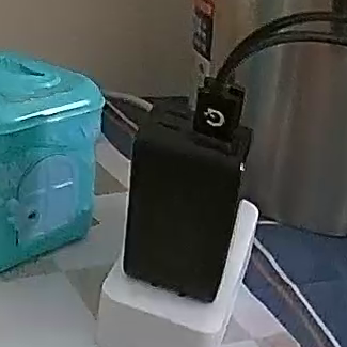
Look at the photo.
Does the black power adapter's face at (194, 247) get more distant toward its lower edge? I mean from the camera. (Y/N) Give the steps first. Normal (right, down, forward): (-0.18, 0.44, -0.88)
Result: Y
